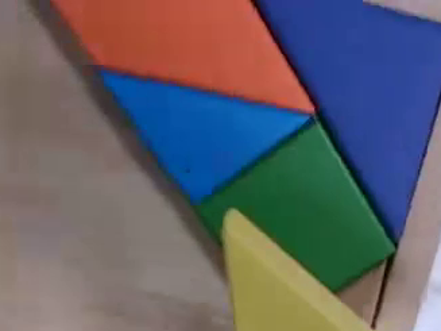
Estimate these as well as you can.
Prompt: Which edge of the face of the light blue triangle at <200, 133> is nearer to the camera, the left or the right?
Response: Right.

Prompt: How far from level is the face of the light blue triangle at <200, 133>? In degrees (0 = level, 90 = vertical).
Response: 2 deg.

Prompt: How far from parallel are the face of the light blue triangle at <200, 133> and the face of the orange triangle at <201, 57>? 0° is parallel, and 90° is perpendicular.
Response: 2 deg.

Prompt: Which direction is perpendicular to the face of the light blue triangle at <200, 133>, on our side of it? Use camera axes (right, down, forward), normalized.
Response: x=-0.15, y=0.03, z=-0.99

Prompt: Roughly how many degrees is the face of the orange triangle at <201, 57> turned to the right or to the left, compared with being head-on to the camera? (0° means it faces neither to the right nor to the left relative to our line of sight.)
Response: 9 deg left.

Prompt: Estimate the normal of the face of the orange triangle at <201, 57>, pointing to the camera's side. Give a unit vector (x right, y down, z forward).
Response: x=-0.13, y=0.05, z=-0.99

